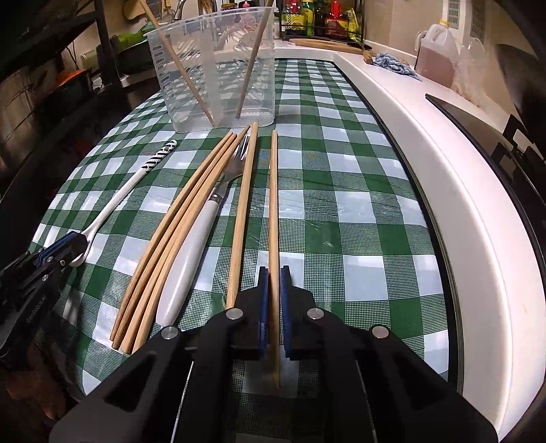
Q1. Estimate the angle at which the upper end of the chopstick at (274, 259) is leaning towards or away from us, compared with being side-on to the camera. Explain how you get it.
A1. Ends: upper (272, 130); lower (275, 387)
Axis, lower to upper (right, down, forward): [-0.01, -0.80, 0.60]
Result: 41 degrees away from us

